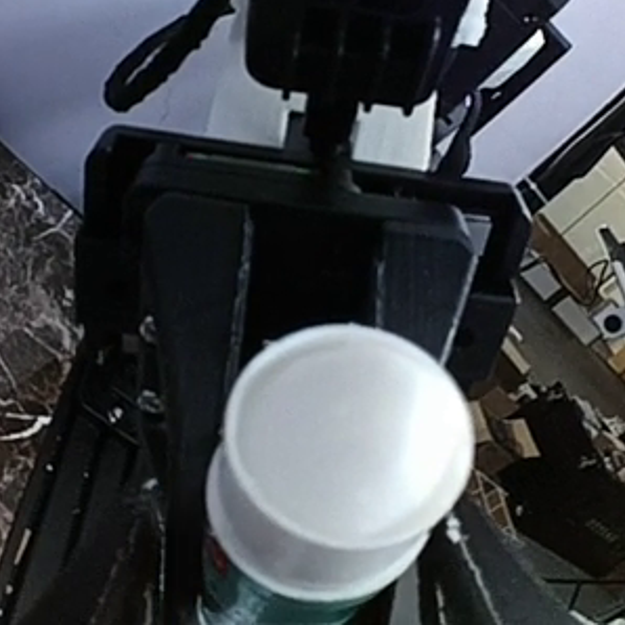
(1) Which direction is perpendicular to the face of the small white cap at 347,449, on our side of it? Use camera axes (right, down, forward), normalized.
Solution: [0.03, -0.31, -0.95]
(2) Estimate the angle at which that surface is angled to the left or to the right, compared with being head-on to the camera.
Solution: 4 degrees right
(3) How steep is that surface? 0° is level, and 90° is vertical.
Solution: 59 degrees
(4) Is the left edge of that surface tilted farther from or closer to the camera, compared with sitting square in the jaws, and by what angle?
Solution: 0 degrees
